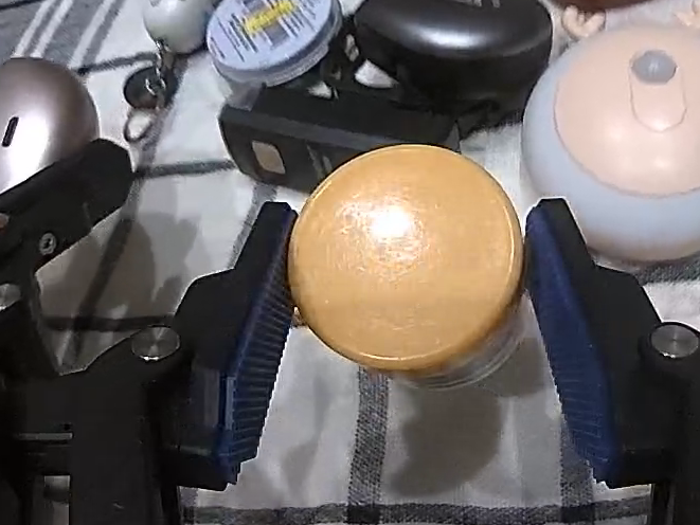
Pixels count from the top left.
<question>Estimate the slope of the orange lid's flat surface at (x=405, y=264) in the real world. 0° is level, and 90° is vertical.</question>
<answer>7 degrees</answer>
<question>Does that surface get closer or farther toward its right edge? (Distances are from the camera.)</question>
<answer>closer</answer>
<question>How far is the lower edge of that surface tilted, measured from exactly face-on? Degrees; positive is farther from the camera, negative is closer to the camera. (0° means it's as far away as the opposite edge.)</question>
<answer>-15</answer>
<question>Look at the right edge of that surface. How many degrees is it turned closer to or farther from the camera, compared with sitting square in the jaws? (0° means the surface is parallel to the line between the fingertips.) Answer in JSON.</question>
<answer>{"direction": "closer", "degrees": 13}</answer>
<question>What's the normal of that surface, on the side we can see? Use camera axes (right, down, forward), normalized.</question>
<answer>[-0.31, -0.25, -0.92]</answer>
